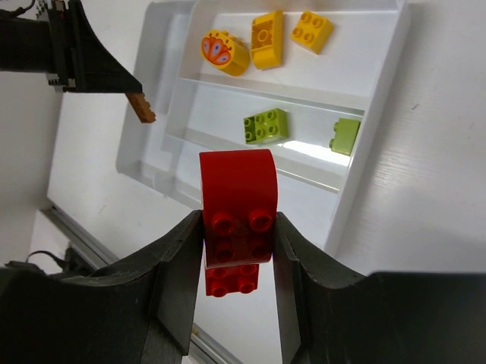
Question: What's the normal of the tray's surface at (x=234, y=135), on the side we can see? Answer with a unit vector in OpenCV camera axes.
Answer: x=-0.61, y=-0.02, z=-0.79

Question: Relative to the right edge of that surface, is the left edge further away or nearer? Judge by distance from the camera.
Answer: further away

